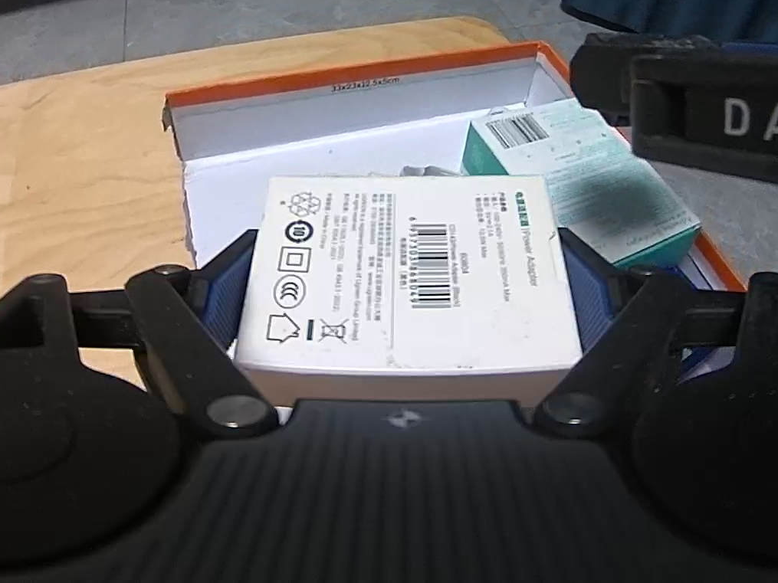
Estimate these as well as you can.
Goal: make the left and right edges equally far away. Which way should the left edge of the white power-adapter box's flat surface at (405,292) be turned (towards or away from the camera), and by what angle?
Turn it 1° towards the camera
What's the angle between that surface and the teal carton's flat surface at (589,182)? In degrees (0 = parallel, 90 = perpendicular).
5°
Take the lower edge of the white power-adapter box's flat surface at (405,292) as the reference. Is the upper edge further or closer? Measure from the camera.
Further
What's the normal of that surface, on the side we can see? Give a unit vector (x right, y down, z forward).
(-0.04, -0.54, -0.84)
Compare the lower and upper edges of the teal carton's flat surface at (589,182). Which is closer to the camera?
Lower
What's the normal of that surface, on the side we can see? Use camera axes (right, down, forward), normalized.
(0.05, -0.54, -0.84)
